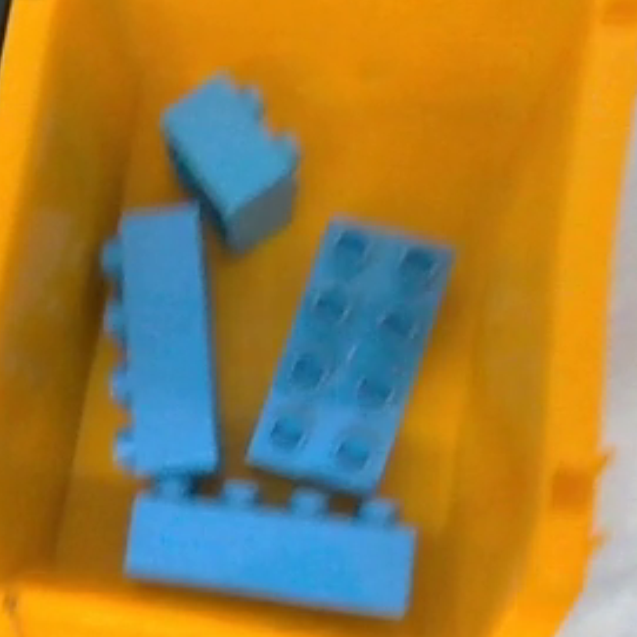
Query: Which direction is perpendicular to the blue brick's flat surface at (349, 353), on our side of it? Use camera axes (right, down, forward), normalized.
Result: x=0.02, y=-0.32, z=-0.95
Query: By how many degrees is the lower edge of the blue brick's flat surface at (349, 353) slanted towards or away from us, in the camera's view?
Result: 16° towards us
